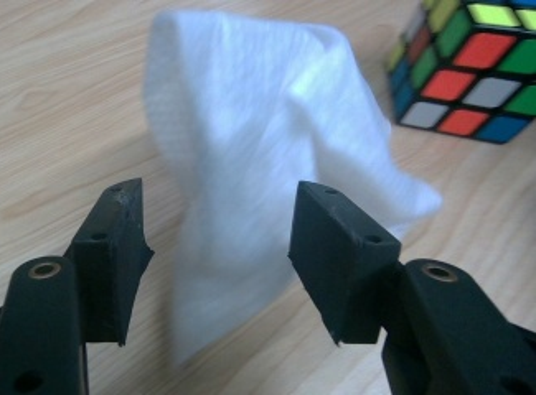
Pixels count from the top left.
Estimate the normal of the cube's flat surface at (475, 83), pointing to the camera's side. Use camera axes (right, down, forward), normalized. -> (-0.12, 0.77, -0.63)
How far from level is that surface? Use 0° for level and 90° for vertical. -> 86 degrees
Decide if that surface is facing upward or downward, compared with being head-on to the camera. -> downward
